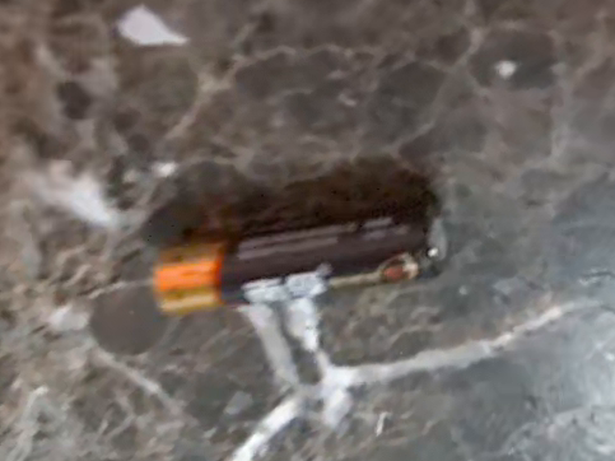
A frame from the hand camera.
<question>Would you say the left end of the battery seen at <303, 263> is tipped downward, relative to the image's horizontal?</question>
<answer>Yes.</answer>
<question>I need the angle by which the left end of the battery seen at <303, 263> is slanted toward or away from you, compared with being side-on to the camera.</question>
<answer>Away by 27°.</answer>
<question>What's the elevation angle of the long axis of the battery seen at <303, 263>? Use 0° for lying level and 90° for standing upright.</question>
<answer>0°.</answer>
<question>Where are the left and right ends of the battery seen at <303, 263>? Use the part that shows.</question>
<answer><154, 288> and <444, 239></answer>
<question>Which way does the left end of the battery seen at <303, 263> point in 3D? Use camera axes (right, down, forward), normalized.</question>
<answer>[-0.89, 0.15, 0.43]</answer>
